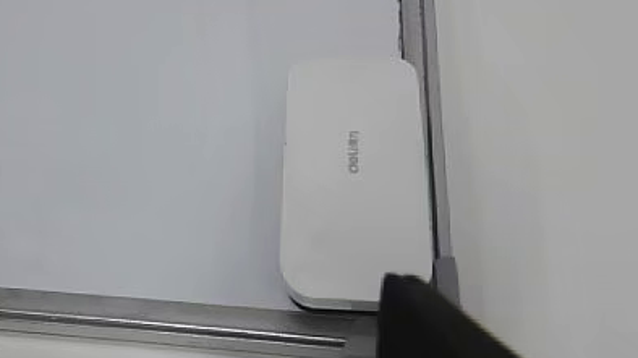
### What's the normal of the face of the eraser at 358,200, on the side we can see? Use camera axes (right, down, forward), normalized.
[0.03, -0.56, -0.83]

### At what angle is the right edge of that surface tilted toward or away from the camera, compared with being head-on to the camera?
5° away from the camera

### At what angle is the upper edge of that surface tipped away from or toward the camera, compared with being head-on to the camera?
32° away from the camera

